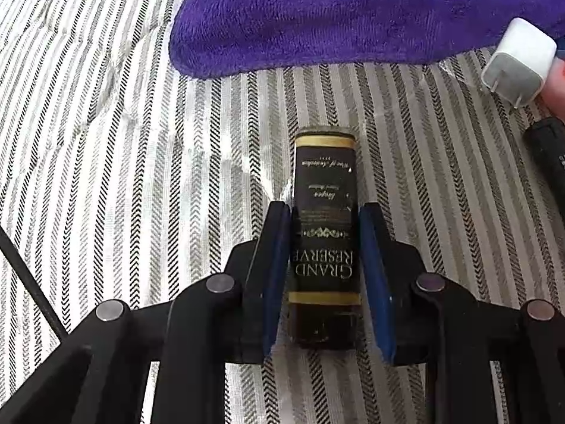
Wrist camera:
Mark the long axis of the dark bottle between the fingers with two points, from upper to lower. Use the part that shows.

column 328, row 127 and column 323, row 349

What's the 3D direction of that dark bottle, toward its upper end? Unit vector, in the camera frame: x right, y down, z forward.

[0.07, -0.96, 0.26]

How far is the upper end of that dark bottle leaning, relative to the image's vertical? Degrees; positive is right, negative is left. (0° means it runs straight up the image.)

1

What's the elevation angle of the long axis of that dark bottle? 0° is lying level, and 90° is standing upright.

1°

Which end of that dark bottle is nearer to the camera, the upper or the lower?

Lower

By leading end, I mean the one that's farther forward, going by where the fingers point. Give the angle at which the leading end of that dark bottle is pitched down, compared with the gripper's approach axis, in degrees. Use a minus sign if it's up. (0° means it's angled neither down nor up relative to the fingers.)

-45

